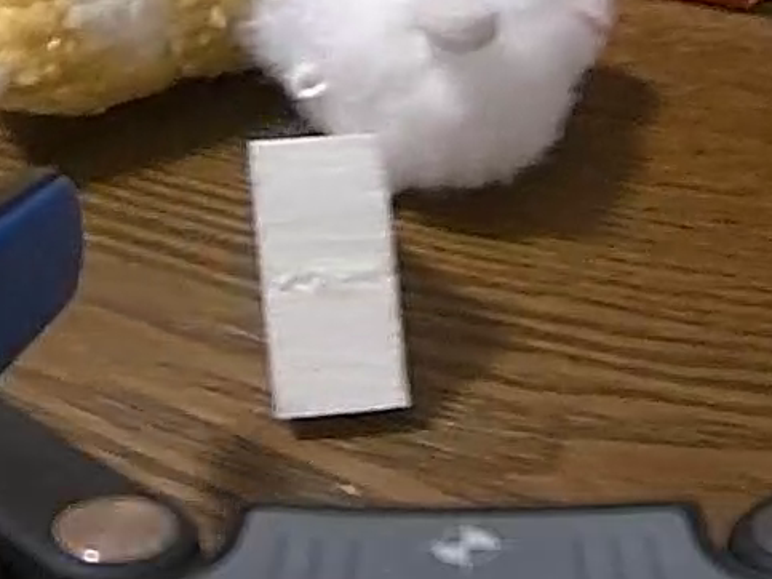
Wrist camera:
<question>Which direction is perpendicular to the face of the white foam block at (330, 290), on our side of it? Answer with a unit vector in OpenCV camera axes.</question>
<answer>[-0.18, 0.27, -0.95]</answer>
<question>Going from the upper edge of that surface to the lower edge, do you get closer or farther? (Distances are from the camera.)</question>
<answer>farther</answer>
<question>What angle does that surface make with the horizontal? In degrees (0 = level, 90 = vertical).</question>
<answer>59°</answer>
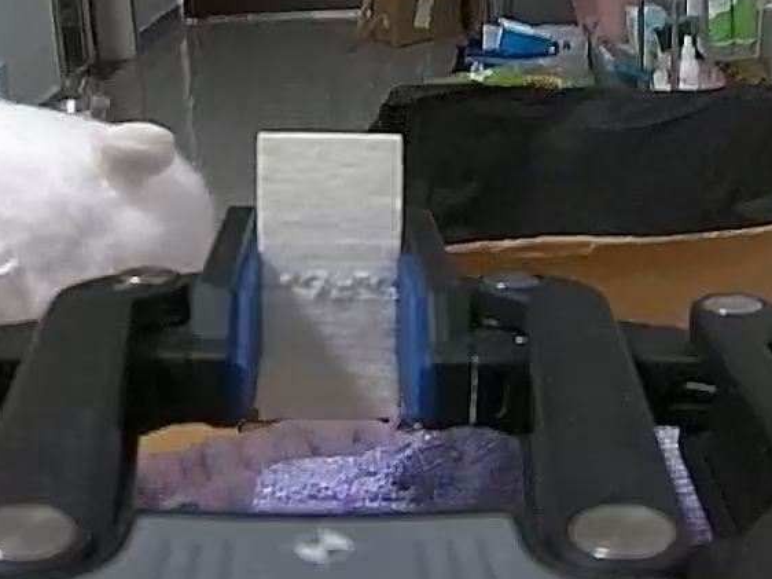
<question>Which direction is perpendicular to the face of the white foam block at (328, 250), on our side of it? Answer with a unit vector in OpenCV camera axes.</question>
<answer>[0.03, -0.02, -1.00]</answer>
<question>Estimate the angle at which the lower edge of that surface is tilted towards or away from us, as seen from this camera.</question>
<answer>3° towards</answer>
